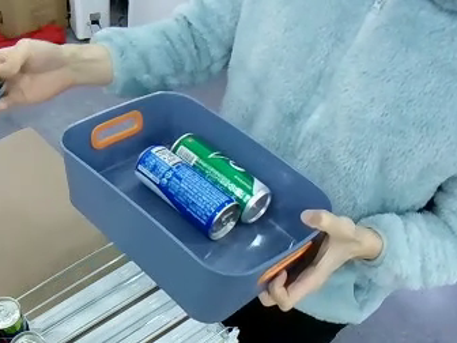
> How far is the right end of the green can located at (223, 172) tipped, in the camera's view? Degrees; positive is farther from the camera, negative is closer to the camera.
-24
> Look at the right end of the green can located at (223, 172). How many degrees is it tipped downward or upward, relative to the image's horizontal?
37 degrees downward
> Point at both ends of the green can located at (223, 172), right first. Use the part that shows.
(269, 207) and (177, 139)
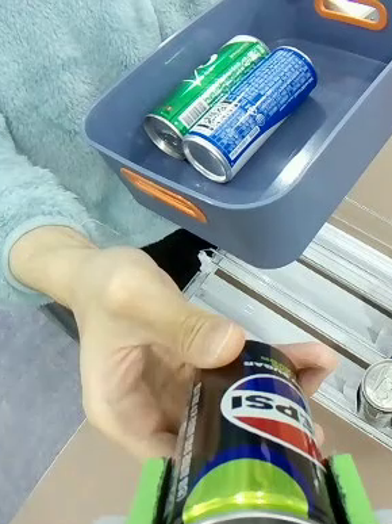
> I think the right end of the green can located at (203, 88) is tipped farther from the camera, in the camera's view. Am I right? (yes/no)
yes
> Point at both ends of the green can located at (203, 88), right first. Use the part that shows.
(257, 37) and (152, 141)
